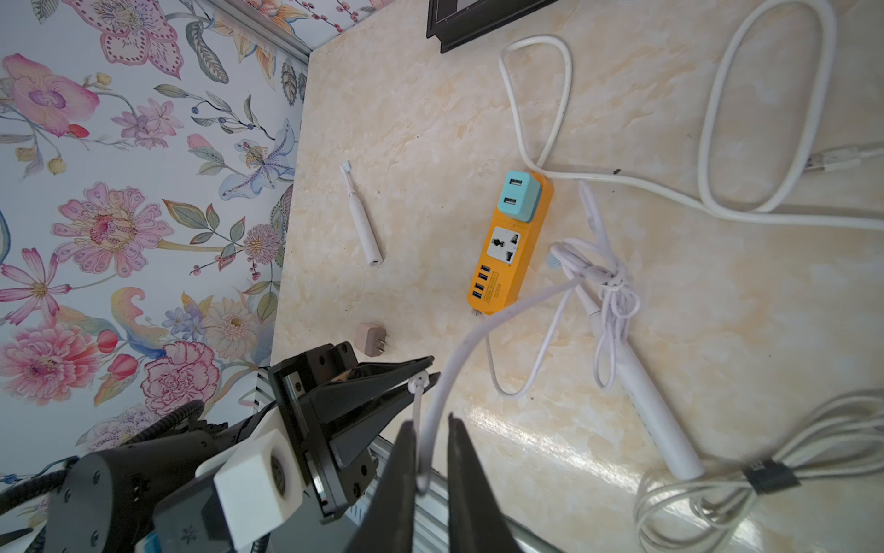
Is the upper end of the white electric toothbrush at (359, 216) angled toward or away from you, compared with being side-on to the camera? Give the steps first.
Ends: upper (341, 163); lower (377, 266)
Axis, lower to upper (right, down, forward): (-0.39, -0.81, 0.44)
Result: Away
